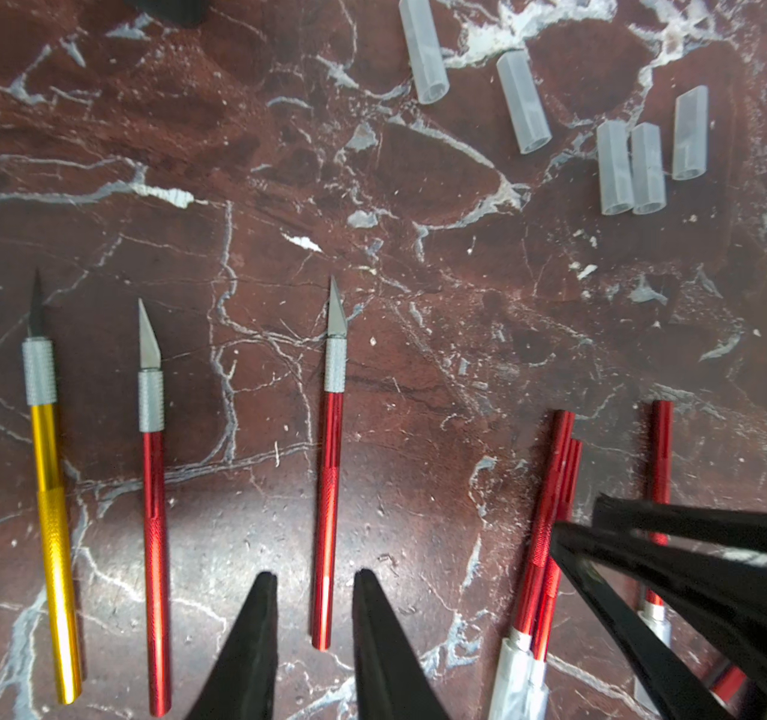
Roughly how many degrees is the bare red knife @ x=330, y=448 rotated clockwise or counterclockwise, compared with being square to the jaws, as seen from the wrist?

CW by 4°

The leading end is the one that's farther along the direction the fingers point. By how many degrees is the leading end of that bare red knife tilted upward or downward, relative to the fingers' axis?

up by 62°

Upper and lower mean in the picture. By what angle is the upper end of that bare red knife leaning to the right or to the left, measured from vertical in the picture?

right by 3°

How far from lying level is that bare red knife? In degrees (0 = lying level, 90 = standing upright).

0°

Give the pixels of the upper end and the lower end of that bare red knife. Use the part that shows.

x=340, y=277 and x=320, y=650

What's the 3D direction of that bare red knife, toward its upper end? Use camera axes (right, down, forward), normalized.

(0.05, -1.00, 0.03)

